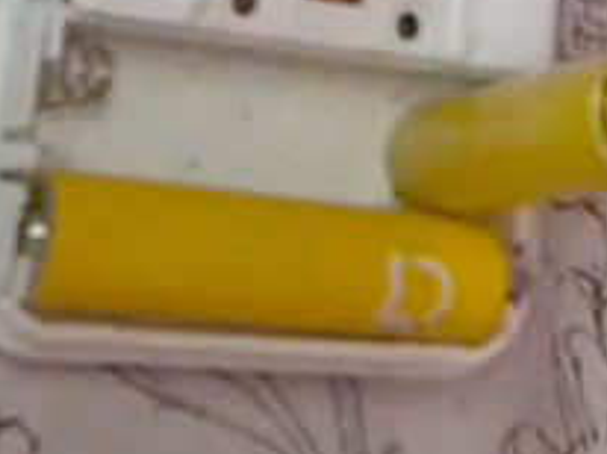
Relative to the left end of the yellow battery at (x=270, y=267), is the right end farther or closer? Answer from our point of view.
farther
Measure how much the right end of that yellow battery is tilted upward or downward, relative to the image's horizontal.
down by 6°
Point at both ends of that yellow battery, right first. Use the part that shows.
(x=511, y=292) and (x=19, y=240)
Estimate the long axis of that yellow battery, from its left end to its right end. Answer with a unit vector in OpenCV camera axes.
(0.92, 0.12, 0.38)
